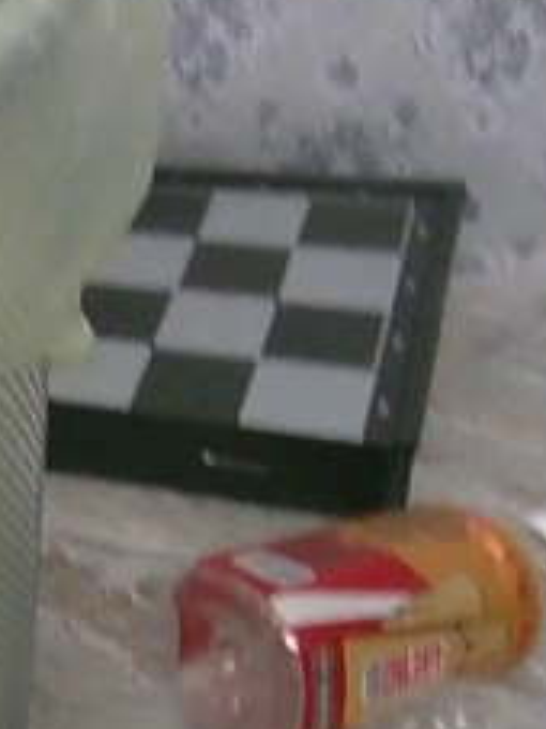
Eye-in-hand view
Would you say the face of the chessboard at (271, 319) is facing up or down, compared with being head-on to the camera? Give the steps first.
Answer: Normal (right, down, forward): (0.07, -0.79, -0.61)
Result: Up.
